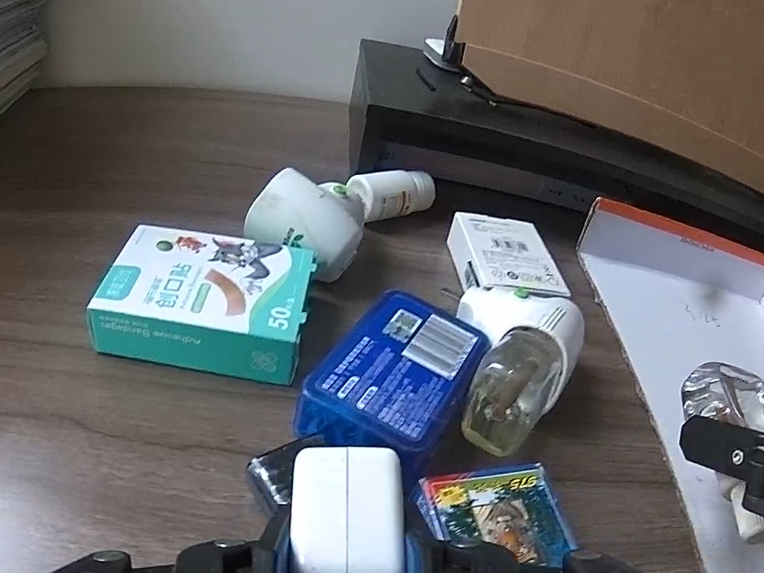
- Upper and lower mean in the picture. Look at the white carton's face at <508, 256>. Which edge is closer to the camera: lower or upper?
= lower
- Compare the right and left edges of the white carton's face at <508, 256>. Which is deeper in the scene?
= right
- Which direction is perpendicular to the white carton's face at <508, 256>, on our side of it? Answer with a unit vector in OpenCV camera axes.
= [0.18, -0.76, -0.62]
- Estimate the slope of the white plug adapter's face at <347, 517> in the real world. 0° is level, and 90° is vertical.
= 12°
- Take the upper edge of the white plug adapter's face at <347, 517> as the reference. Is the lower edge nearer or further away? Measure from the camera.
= nearer
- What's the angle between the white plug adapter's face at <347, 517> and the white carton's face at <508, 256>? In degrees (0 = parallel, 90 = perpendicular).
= 11°
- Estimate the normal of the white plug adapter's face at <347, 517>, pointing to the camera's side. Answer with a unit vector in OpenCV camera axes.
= [0.02, -0.71, -0.71]
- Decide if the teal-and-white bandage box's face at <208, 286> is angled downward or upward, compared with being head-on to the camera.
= up
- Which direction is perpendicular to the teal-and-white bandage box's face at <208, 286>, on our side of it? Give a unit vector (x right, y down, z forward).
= [0.21, -0.76, -0.62]
